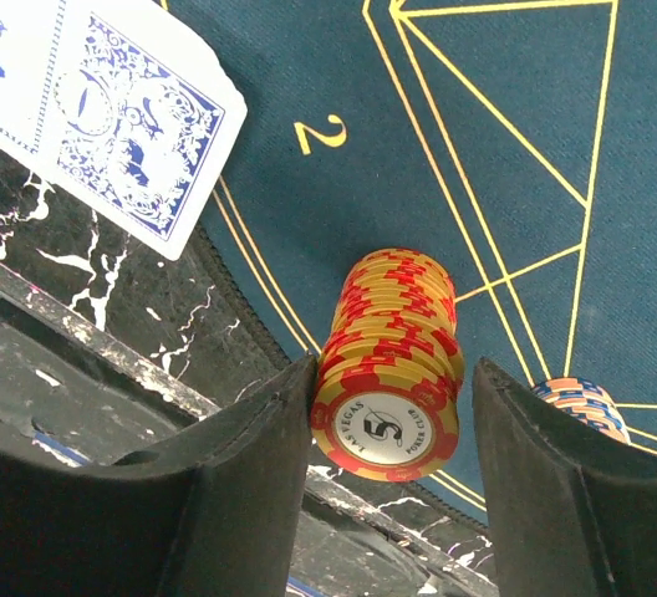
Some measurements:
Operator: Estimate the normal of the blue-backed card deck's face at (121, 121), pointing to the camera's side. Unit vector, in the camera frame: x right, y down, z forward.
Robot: (-0.30, 0.50, -0.81)
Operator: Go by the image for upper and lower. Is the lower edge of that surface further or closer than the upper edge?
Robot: Further.
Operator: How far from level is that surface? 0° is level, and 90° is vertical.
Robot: 3°.
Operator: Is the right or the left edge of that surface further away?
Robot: The left edge.
